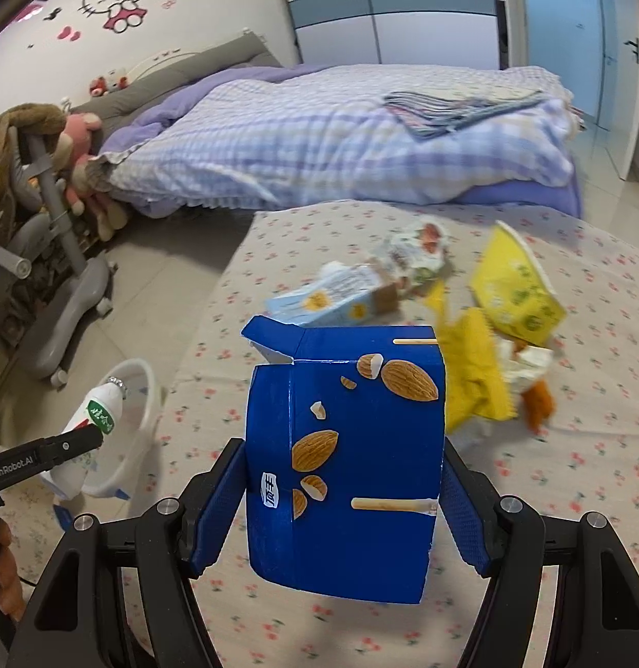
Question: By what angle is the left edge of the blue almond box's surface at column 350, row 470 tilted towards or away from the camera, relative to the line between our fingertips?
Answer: 12 degrees away from the camera

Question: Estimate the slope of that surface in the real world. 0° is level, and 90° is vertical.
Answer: 28 degrees

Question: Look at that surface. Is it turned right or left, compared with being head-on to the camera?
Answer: Left

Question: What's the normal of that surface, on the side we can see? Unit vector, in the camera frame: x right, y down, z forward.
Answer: (-0.27, -0.15, -0.95)

